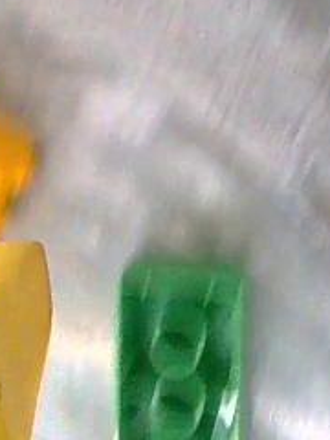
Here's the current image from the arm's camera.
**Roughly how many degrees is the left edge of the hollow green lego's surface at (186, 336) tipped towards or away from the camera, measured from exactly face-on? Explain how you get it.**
Normal (right, down, forward): x=-0.07, y=0.06, z=-1.00
Result: away from the camera by 3°

